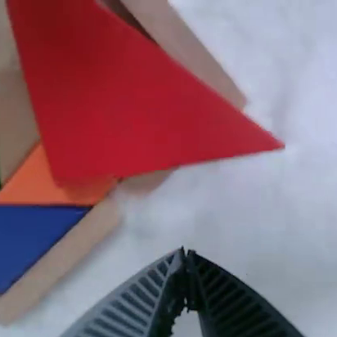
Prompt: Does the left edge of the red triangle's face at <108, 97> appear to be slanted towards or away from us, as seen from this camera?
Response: away

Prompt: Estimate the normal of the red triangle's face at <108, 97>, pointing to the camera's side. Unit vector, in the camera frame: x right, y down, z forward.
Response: (-0.10, 0.28, -0.95)

